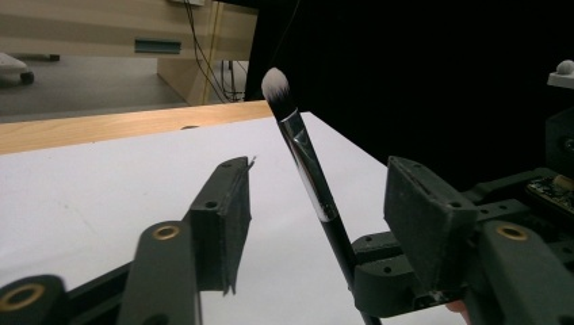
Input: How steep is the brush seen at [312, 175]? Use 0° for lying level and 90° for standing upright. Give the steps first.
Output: Ends: upper [268, 69]; lower [358, 287]
Axis, lower to upper (right, down, forward): (-0.37, -0.82, -0.44)
Up: (0.29, -0.79, -0.54)
Result: 51 deg
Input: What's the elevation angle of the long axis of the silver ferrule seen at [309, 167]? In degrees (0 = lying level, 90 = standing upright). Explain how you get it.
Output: Ends: upper [287, 114]; lower [330, 220]
Axis, lower to upper (right, down, forward): (-0.37, -0.83, -0.41)
Up: (0.29, -0.79, -0.54)
Result: 51 deg
